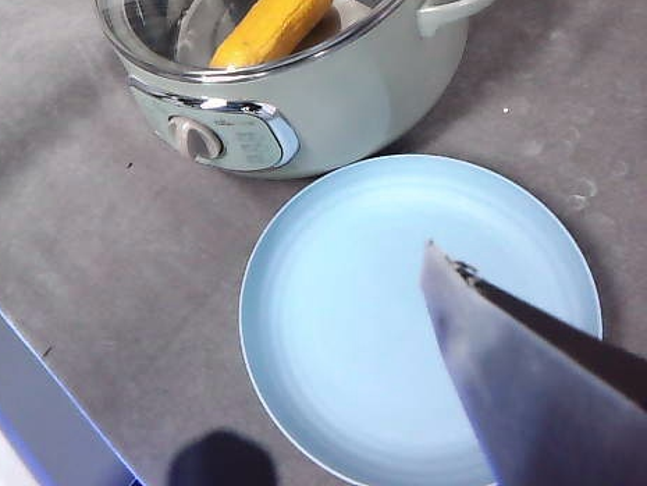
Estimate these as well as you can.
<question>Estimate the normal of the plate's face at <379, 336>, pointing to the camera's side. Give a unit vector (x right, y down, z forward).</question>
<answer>x=-0.21, y=-0.39, z=-0.89</answer>
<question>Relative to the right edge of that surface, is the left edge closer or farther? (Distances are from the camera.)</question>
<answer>farther</answer>
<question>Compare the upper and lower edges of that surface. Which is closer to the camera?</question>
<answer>lower</answer>
